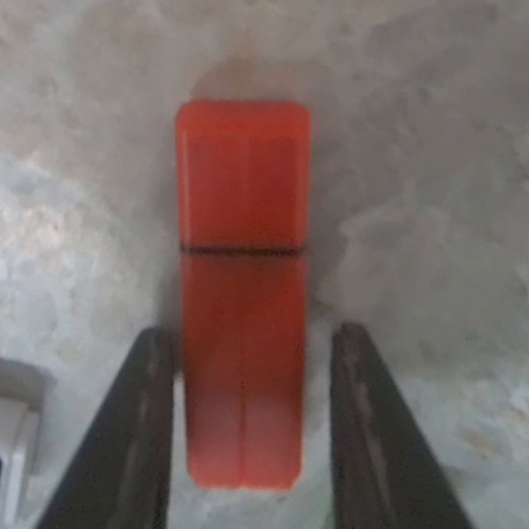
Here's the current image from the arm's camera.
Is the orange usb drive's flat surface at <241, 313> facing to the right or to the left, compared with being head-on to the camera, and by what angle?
2 degrees left.

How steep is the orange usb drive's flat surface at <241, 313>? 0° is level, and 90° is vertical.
2 degrees.

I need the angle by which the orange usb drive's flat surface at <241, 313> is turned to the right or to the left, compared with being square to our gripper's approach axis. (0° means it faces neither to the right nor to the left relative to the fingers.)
1 degree left.

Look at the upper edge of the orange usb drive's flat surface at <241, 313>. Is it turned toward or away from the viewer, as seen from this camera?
Toward.

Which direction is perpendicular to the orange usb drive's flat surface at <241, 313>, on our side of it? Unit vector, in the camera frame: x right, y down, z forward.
[0.00, 0.56, -0.83]

